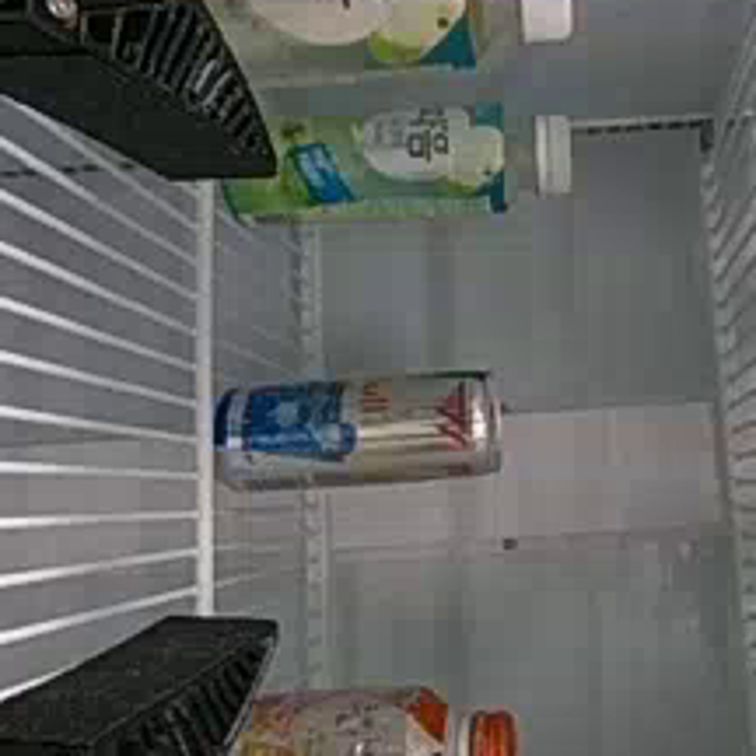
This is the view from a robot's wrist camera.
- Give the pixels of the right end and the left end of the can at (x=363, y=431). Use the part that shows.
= (x=499, y=417) and (x=215, y=447)
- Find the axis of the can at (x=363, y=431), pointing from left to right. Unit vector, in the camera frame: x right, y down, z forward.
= [0.97, -0.11, -0.21]
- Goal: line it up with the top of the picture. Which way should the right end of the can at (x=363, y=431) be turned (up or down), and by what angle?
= Turn it 6° down
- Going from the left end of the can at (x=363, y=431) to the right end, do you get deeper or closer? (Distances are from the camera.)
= Closer
